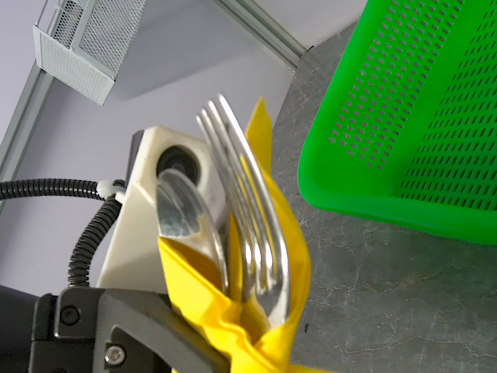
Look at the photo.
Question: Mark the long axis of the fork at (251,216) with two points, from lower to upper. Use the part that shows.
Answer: (280,327) and (220,95)

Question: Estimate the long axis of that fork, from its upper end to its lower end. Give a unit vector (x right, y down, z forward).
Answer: (0.27, 0.93, -0.24)

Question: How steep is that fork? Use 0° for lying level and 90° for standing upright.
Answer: 32°

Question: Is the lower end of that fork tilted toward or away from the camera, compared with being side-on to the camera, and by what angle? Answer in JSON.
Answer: {"direction": "toward", "degrees": 11}

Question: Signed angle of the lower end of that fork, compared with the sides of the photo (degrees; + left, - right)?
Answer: -14

